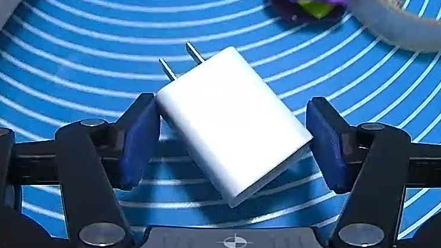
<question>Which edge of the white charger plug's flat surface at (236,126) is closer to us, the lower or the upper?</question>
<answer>Lower</answer>
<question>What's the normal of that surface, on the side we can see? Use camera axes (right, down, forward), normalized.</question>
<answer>(-0.02, -0.36, -0.93)</answer>
